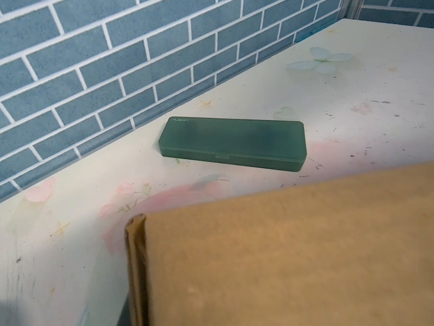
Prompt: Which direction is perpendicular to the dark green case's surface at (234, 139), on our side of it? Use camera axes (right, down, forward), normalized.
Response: [-0.01, -0.66, -0.75]

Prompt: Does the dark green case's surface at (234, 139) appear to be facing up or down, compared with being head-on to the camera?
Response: Up

